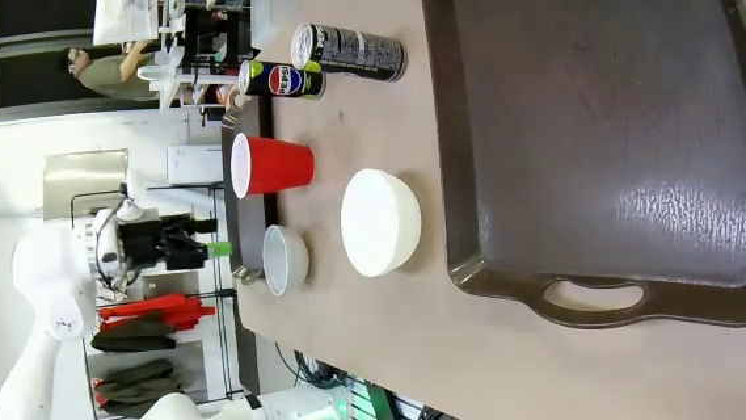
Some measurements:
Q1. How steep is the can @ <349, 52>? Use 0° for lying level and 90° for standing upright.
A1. 86 degrees

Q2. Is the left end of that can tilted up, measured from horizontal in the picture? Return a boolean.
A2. True

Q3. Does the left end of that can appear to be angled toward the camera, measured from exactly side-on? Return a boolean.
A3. True

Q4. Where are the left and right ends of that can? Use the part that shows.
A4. <292, 41> and <406, 65>

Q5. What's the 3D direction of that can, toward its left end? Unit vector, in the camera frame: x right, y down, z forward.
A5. [-0.84, -0.04, -0.54]

